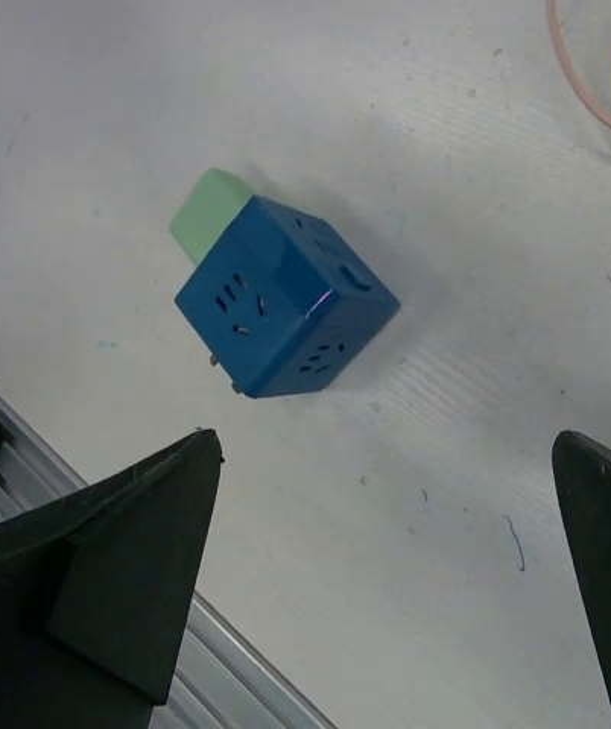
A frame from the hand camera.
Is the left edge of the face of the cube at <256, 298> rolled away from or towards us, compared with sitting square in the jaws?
Away from us.

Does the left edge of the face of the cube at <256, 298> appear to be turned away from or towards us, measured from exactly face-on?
Away from us.

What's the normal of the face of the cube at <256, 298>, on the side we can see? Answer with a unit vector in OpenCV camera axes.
(-0.55, 0.00, -0.84)

